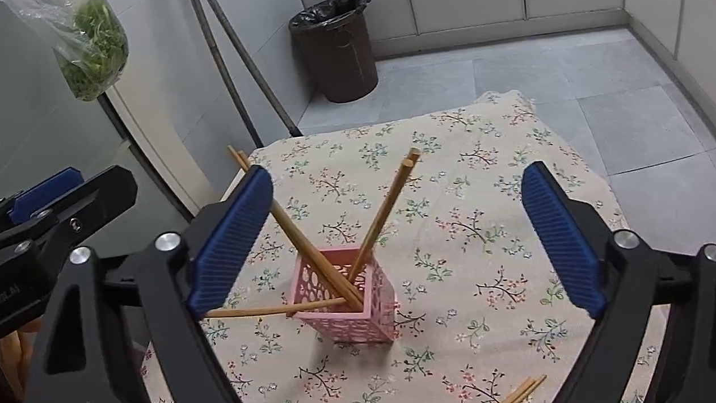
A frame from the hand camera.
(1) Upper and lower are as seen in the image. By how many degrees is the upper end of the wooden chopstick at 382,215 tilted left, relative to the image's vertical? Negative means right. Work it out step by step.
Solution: Ends: upper 415,148; lower 349,281
Result: -26
